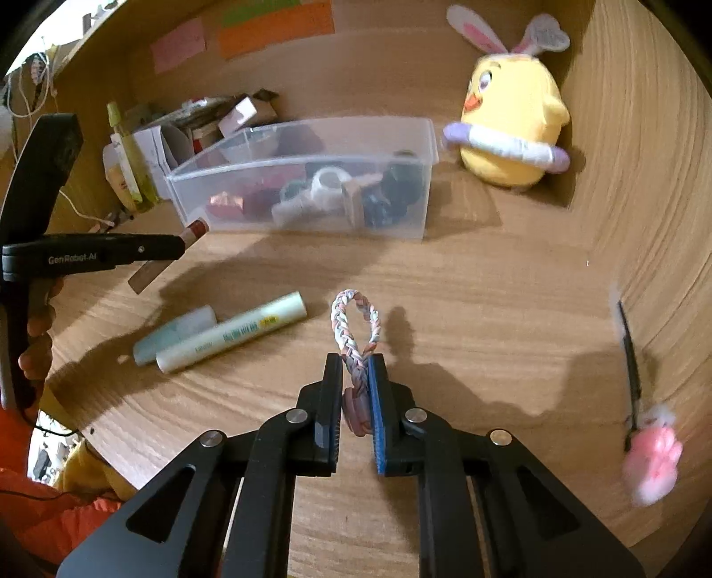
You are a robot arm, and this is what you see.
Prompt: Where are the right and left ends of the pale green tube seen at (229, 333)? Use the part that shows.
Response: (303, 301) and (158, 365)

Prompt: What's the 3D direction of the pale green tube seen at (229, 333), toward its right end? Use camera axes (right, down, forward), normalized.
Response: x=0.88, y=-0.38, z=0.27

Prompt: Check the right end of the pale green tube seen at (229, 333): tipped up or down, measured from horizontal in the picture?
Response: Up

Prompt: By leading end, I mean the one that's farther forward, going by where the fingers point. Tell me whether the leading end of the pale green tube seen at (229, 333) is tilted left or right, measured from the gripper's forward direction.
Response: Right

